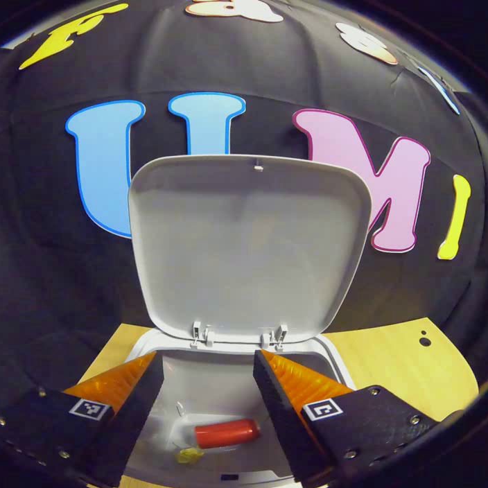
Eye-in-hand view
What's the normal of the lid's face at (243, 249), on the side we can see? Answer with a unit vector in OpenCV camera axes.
x=0.08, y=0.43, z=-0.90

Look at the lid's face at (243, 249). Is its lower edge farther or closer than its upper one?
farther

